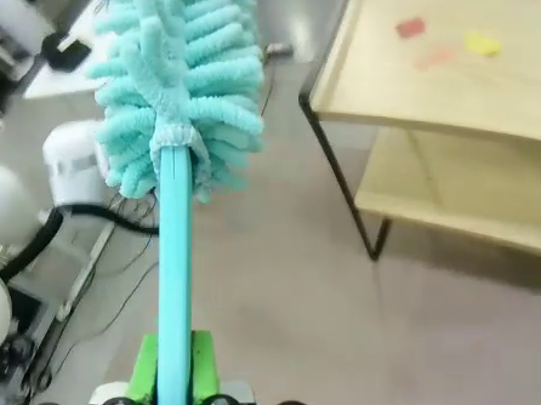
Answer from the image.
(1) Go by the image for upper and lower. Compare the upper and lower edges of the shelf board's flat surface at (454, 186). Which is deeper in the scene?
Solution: upper
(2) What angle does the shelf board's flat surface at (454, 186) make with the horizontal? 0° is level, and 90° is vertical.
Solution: 0 degrees
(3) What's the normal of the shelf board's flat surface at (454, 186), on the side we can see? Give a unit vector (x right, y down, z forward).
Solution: [-0.37, -0.50, -0.78]
